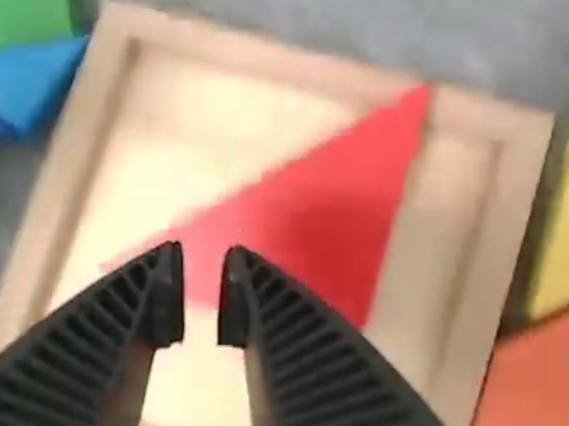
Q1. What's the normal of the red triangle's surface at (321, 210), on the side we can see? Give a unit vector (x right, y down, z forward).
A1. [-0.06, -0.01, -1.00]

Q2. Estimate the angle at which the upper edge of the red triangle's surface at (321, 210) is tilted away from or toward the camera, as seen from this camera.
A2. 1° away.

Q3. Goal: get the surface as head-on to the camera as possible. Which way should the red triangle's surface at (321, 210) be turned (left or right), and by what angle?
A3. 0°.

